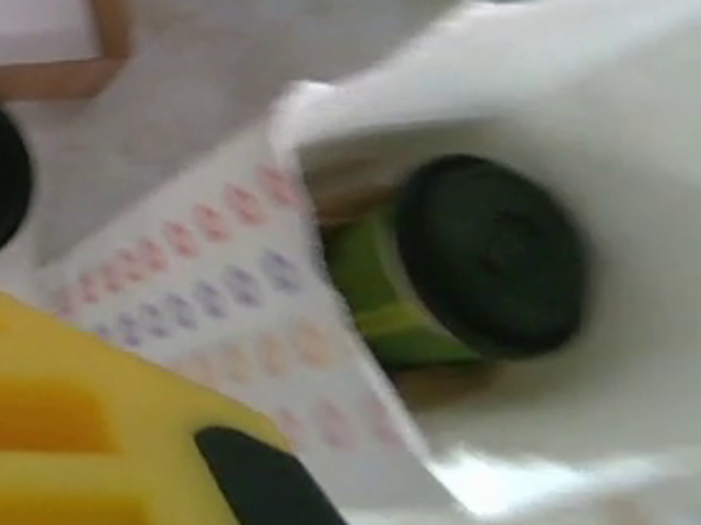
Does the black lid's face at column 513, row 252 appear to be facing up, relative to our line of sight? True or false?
true
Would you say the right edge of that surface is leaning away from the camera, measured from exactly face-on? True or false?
true
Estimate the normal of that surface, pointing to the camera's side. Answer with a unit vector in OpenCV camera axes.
x=0.51, y=-0.29, z=-0.81
